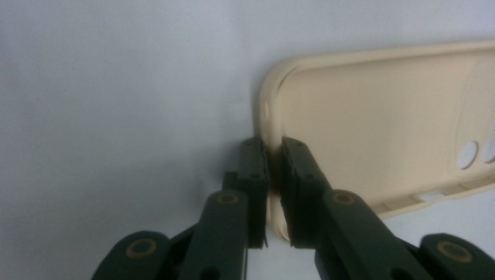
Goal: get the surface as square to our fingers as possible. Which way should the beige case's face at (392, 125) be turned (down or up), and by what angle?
0 deg

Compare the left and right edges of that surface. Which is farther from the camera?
Right

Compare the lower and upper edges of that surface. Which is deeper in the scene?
Lower

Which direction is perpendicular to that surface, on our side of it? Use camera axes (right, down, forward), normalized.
[0.32, 0.29, -0.90]

